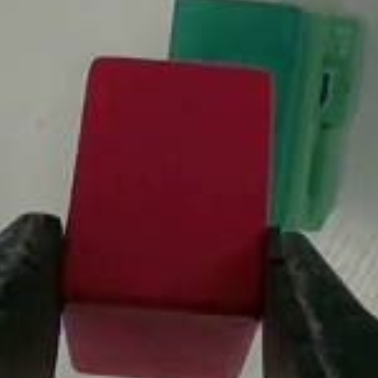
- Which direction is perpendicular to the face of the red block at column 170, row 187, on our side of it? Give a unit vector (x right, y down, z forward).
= [0.05, -0.39, -0.92]
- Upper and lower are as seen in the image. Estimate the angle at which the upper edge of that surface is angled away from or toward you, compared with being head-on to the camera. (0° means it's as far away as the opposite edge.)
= 23° away
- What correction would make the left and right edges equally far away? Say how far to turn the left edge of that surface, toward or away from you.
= turn it 2° away from me
